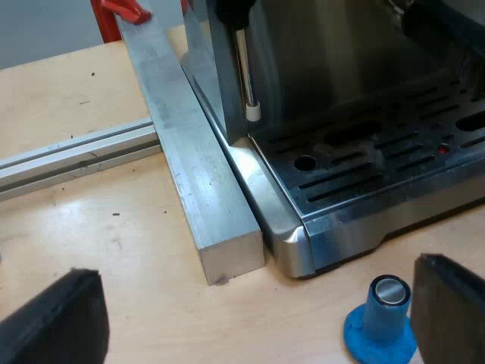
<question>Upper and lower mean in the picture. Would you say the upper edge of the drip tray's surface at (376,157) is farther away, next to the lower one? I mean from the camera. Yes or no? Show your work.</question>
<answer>Normal (right, down, forward): (-0.10, -0.69, -0.72)
Result: Yes</answer>
